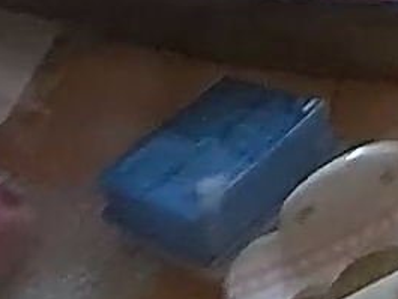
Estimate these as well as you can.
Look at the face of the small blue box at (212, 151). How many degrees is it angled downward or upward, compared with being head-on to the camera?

upward by 48 degrees

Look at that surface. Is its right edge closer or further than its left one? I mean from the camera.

closer

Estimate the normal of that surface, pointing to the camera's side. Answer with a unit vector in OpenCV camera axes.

[-0.23, -0.73, -0.65]

